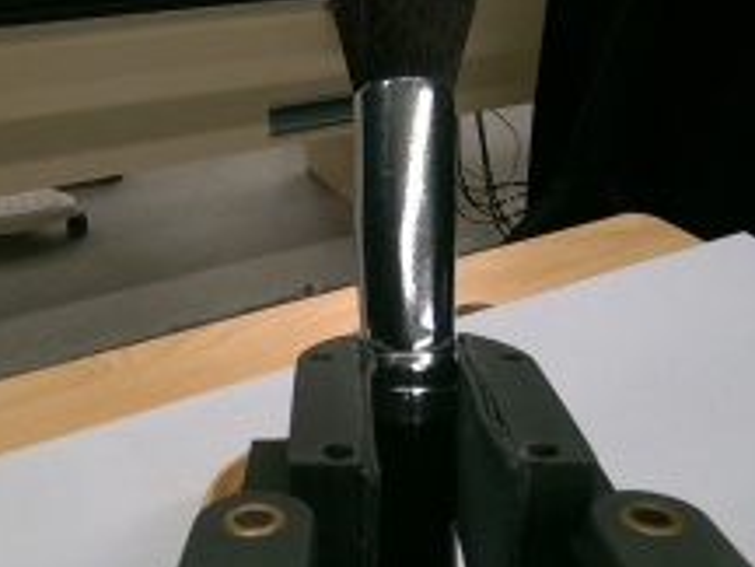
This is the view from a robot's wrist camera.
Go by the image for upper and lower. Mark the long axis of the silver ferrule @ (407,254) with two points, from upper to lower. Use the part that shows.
(402,78) and (412,421)

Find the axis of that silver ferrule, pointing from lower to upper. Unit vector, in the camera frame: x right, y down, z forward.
x=-0.03, y=-1.00, z=0.09

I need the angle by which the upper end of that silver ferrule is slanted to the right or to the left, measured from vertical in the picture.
To the left by 2°.

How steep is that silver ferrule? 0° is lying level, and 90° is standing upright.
55°.

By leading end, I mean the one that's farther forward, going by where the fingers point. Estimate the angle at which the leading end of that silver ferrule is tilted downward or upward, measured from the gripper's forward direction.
Upward by 73°.

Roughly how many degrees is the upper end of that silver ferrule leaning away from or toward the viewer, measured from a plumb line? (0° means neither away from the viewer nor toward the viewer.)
Away from the viewer by 35°.

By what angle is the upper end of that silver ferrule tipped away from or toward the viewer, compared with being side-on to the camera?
Away from the viewer by 8°.

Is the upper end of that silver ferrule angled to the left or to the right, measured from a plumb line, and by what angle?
To the left by 7°.

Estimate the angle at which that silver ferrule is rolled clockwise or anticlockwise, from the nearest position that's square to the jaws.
Anticlockwise by 2°.

